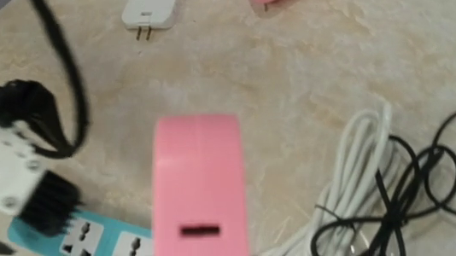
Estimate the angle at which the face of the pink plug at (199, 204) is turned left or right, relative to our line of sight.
0 degrees
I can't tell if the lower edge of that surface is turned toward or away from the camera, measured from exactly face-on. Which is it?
Toward
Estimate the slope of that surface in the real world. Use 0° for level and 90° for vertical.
15 degrees
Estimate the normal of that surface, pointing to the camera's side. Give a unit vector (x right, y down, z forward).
(0.05, -0.43, -0.90)
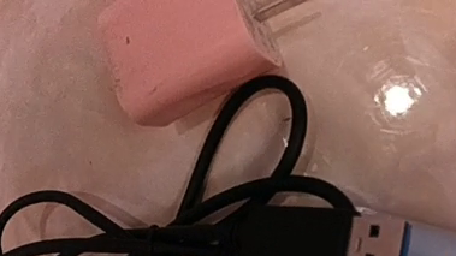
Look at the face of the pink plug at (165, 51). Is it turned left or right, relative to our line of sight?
Left
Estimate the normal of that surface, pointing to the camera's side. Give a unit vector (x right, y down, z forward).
(-0.41, -0.01, -0.91)
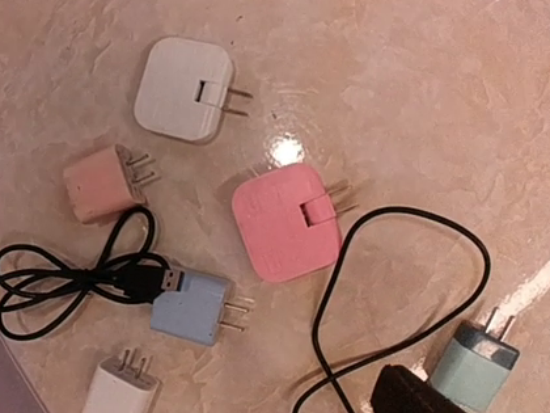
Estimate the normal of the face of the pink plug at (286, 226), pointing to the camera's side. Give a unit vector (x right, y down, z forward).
(-0.10, -0.02, -0.99)
